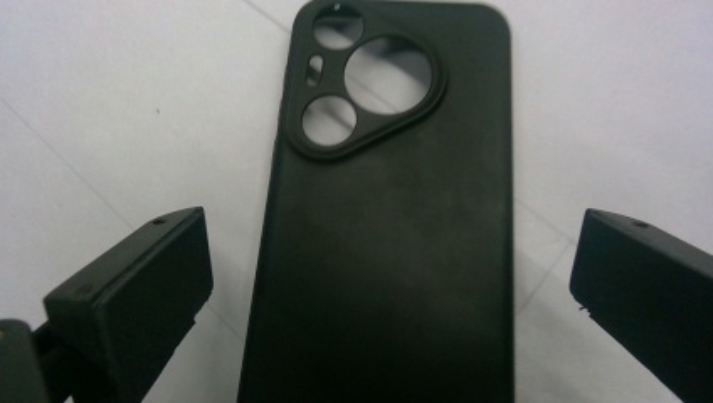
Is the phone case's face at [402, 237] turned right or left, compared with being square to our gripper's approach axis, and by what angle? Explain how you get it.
Normal (right, down, forward): [-0.04, -0.20, -0.98]
Fingers: [-0.01, -0.30, 0.96]
Result: left by 3 deg
